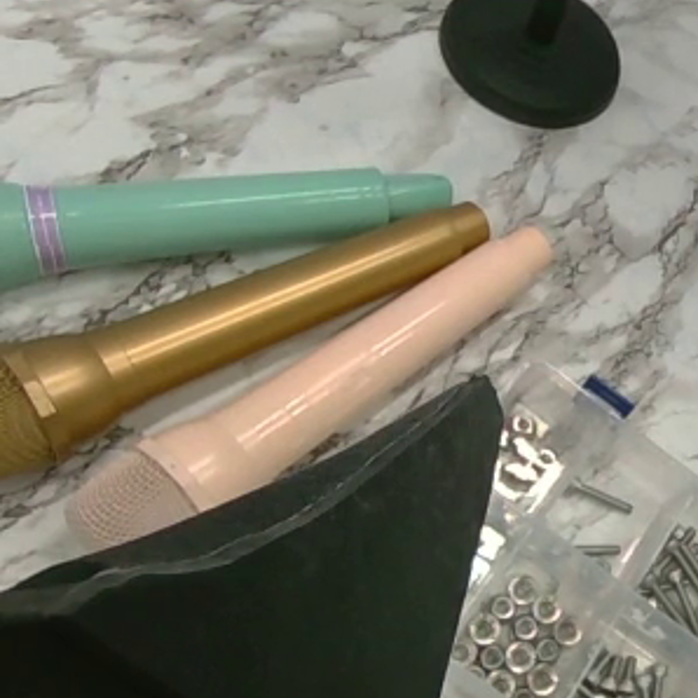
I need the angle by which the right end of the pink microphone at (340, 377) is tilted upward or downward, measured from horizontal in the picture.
33 deg upward
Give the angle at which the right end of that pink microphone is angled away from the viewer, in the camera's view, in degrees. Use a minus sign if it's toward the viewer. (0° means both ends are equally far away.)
28
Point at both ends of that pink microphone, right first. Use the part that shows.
(548, 242) and (84, 542)
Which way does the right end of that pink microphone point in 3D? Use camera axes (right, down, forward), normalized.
[0.74, -0.50, 0.46]
